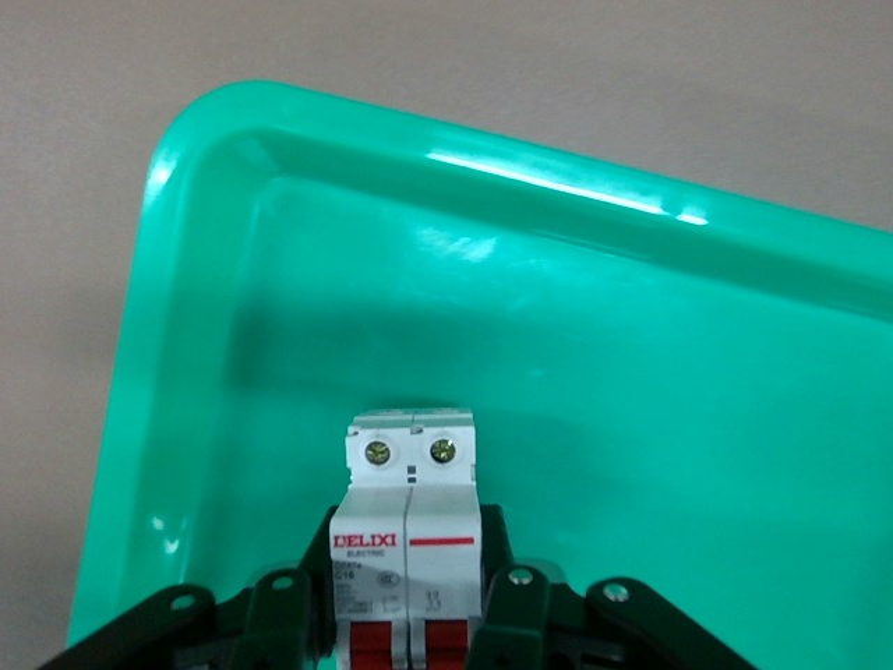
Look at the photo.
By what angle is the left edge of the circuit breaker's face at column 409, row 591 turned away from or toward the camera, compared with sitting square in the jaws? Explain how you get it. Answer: Normal (right, down, forward): x=0.01, y=-0.06, z=-1.00
Line between the fingertips: x=1.00, y=-0.01, z=0.00
Result: toward the camera by 1 deg
